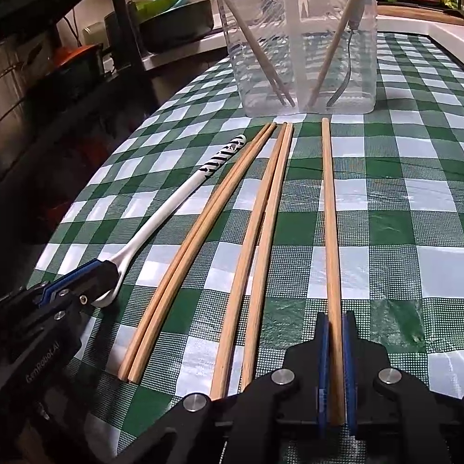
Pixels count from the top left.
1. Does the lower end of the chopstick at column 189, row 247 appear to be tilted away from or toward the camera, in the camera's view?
Toward the camera
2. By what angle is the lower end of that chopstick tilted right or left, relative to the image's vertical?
29° left
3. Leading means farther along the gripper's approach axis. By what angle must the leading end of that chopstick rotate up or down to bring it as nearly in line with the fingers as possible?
Turn it 39° down
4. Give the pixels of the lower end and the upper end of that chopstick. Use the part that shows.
column 127, row 383 and column 273, row 122
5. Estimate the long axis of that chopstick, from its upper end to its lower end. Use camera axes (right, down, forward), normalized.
x=-0.40, y=0.75, z=-0.52
